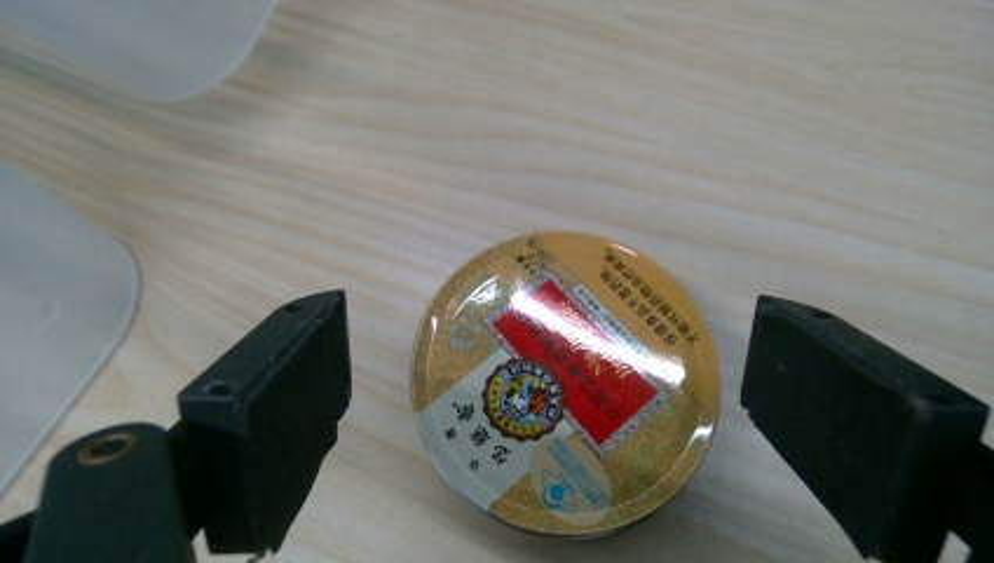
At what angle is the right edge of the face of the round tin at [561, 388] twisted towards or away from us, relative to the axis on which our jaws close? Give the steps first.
Normal (right, down, forward): [-0.04, -0.41, -0.91]
Line between the fingertips: [1.00, 0.01, 0.01]
Result: 3 degrees towards us
